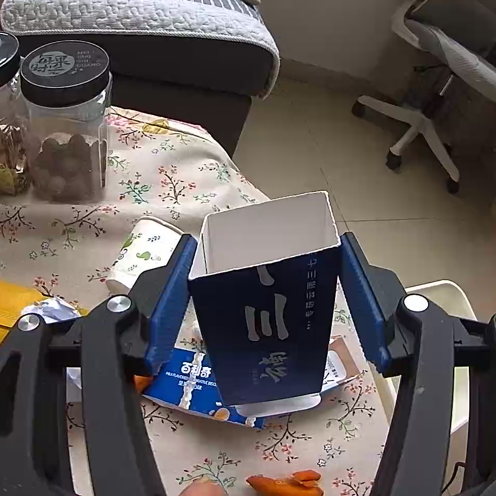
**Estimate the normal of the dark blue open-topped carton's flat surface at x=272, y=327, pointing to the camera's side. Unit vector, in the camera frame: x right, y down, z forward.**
(0.11, 0.58, -0.81)

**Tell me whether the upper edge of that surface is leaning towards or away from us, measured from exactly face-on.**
Towards us.

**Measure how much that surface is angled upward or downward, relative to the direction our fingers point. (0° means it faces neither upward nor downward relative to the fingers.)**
5° downward.

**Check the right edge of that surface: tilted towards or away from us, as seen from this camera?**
Away from us.

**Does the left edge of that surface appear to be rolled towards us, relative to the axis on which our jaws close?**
Yes.

